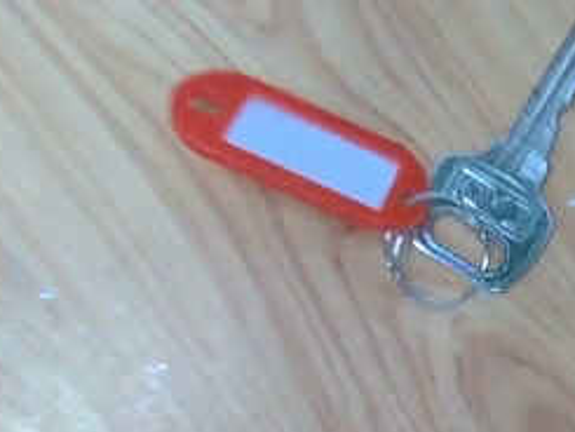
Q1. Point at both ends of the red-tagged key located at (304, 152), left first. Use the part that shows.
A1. (173, 95) and (428, 206)

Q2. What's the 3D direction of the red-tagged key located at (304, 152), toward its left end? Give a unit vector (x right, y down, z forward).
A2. x=-0.91, y=-0.37, z=0.20

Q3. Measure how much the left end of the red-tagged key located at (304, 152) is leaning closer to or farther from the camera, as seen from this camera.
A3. 12° farther

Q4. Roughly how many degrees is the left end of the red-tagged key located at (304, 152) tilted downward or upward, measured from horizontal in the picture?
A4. 24° up

